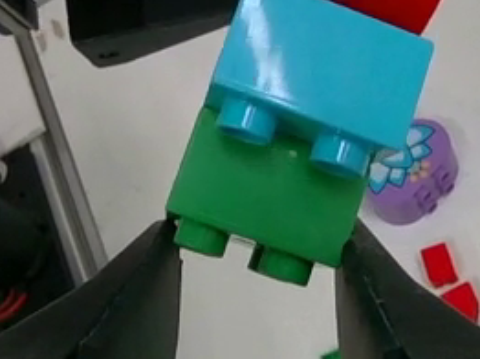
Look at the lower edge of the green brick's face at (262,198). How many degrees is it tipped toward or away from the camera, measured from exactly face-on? 3° away from the camera
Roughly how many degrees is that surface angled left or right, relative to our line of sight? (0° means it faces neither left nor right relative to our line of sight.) 4° right
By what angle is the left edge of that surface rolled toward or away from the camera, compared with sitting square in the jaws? 6° toward the camera
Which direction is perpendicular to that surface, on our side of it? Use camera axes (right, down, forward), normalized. x=0.03, y=0.02, z=-1.00
